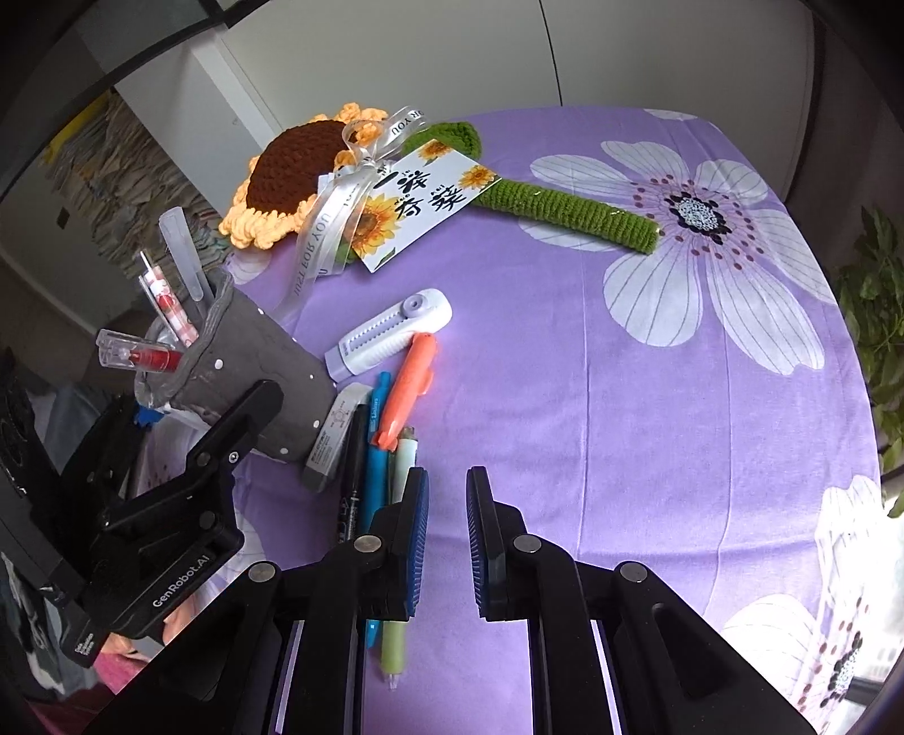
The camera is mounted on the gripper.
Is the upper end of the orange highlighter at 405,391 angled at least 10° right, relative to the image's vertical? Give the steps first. Ends: upper 430,333; lower 381,449
Result: Yes.
